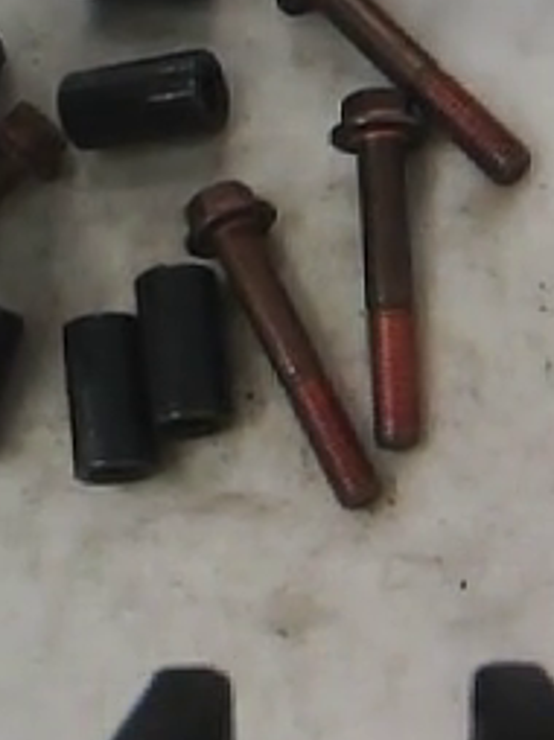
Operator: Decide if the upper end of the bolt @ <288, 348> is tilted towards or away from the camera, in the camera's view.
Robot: Away
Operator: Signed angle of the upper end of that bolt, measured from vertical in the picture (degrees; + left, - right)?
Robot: 26
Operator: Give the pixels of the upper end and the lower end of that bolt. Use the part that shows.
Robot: <210, 188> and <366, 506>
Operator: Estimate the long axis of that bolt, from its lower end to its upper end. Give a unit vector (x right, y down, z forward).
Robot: x=-0.41, y=-0.86, z=0.31
